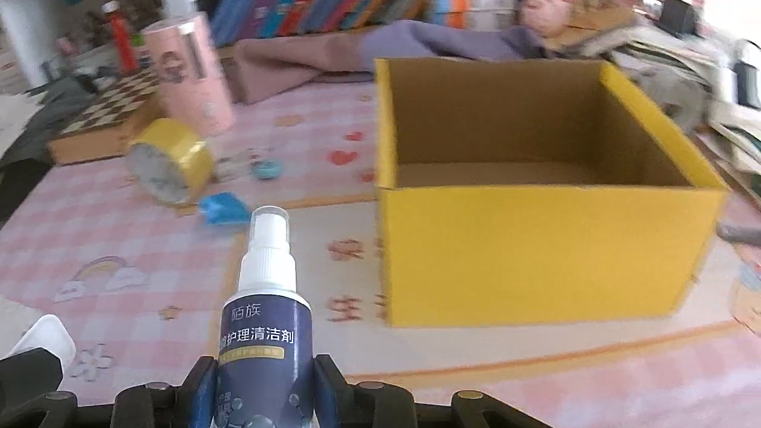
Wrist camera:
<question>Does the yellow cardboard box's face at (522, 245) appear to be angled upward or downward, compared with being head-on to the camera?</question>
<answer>Down</answer>
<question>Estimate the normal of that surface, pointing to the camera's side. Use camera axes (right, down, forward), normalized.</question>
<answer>[-0.01, 0.63, -0.77]</answer>
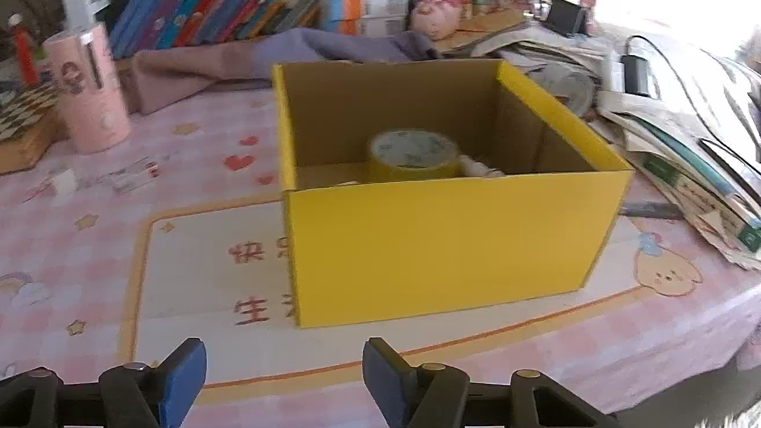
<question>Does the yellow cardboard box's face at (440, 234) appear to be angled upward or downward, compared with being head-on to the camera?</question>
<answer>Down</answer>
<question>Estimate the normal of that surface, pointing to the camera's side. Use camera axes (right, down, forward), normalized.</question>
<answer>[0.22, 0.63, -0.75]</answer>
